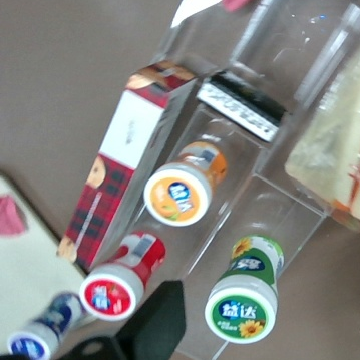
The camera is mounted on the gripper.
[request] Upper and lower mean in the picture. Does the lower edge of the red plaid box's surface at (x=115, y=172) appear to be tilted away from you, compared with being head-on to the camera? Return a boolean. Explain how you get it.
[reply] Normal (right, down, forward): x=-0.34, y=0.41, z=-0.85
Result: True
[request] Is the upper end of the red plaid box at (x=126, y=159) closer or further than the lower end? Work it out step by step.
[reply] Ends: upper (x=170, y=62); lower (x=78, y=268)
Axis, lower to upper (right, down, forward): x=0.37, y=-0.78, z=-0.50
Result: Closer.
